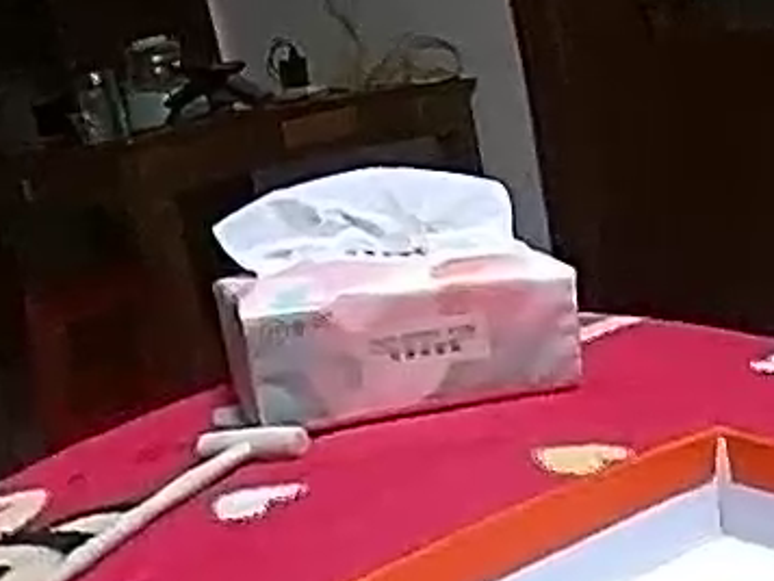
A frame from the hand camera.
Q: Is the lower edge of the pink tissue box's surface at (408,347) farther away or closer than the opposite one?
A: Farther away.
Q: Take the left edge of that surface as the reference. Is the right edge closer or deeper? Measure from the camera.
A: Deeper.
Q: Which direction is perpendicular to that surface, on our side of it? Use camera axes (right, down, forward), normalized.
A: [0.23, 0.21, -0.95]
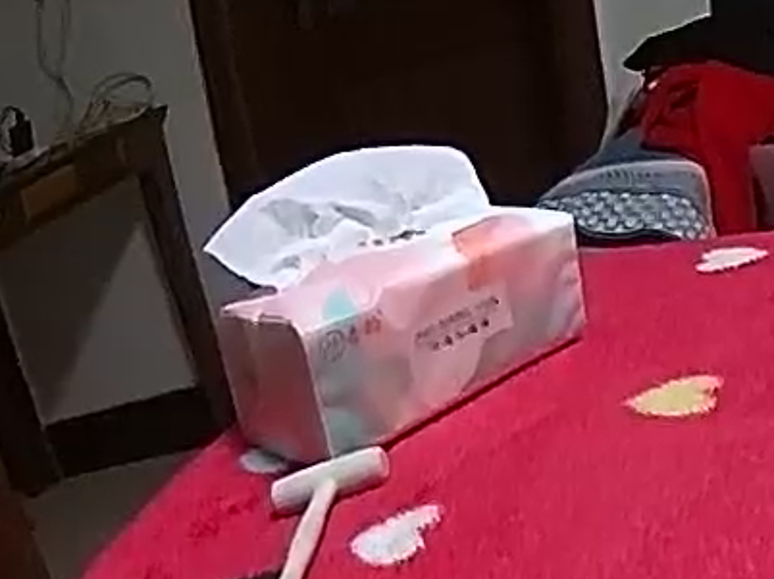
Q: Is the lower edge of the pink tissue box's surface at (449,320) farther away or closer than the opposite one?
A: Farther away.
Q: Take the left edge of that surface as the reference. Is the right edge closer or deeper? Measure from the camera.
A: Deeper.
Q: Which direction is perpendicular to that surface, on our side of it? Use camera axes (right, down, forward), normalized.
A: [0.51, 0.11, -0.86]
